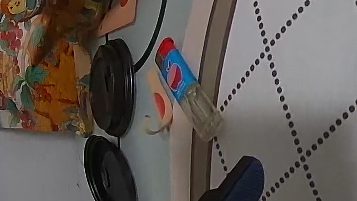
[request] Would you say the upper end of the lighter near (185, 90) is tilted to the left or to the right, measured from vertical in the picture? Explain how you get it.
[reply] Ends: upper (158, 43); lower (216, 134)
Result: left
